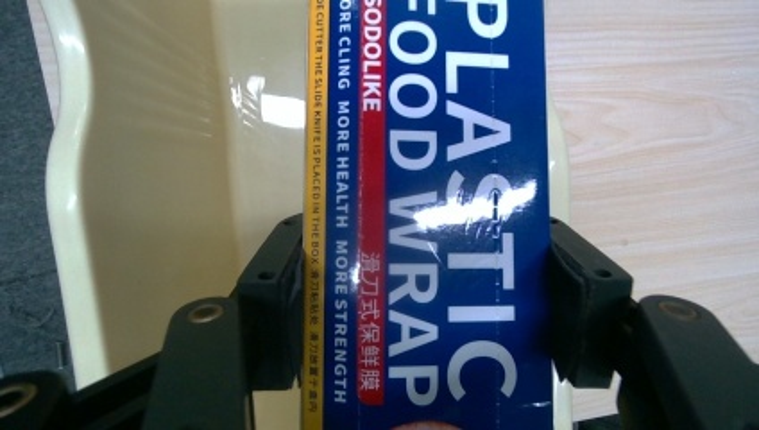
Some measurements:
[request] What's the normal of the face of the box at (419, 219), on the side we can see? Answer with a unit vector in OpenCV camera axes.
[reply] [0.06, -0.09, -0.99]
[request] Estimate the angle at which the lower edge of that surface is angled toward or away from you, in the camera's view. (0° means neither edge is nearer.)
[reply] 5° toward me
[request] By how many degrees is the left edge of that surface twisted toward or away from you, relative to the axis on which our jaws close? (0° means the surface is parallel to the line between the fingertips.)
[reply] 3° toward me
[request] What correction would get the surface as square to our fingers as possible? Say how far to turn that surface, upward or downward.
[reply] turn it 23° downward
